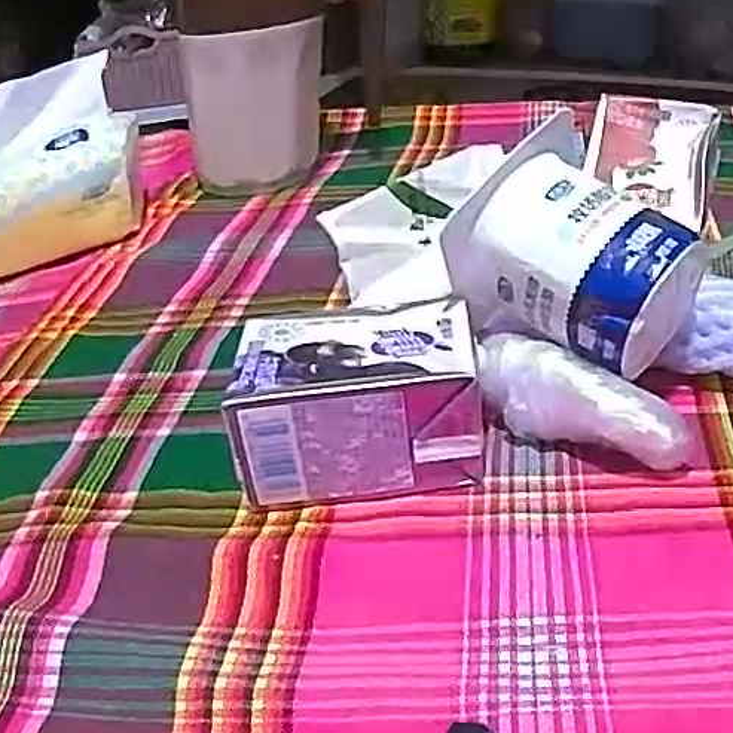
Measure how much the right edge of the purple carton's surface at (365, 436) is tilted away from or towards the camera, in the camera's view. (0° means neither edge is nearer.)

0 degrees.

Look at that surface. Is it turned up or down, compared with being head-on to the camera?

Down.

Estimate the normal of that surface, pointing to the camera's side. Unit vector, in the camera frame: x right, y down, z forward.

[-0.01, 0.45, -0.89]

